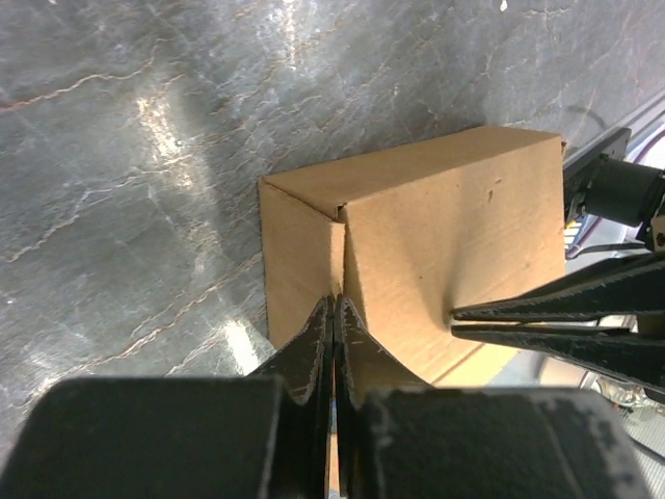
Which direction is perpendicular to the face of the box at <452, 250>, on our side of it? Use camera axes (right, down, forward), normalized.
(0.62, 0.14, -0.77)
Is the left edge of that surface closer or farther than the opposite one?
Closer.
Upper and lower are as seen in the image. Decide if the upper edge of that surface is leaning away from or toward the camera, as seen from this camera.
Toward.
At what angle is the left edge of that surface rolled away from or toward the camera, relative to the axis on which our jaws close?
Toward by 39 degrees.
